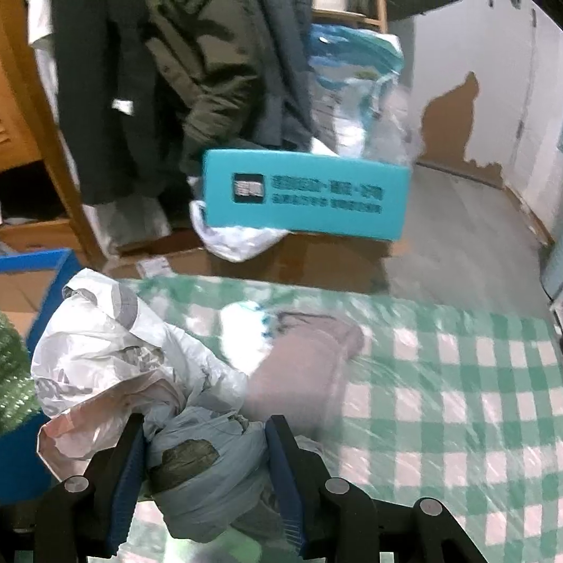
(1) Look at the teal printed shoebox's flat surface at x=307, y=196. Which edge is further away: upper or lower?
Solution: The lower edge.
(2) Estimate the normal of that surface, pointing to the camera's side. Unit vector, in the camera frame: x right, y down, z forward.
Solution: [0.01, 0.46, -0.89]
